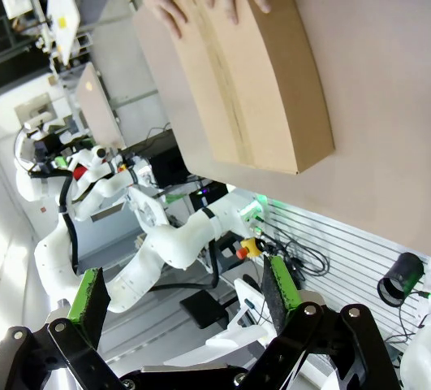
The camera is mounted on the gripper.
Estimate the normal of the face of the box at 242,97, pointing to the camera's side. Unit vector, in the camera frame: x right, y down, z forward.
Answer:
x=-0.81, y=0.44, z=-0.38
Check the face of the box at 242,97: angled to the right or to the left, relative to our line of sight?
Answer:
to the left
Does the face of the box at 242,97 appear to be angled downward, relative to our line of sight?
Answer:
yes
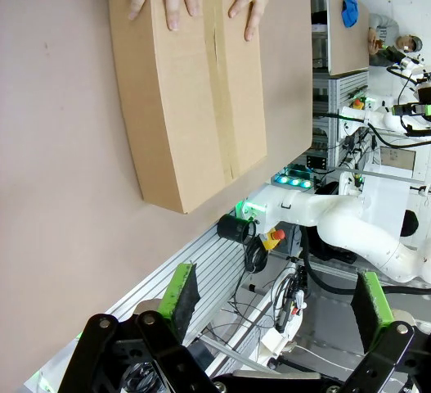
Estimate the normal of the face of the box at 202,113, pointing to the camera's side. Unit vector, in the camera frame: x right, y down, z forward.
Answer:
x=0.77, y=0.19, z=-0.61
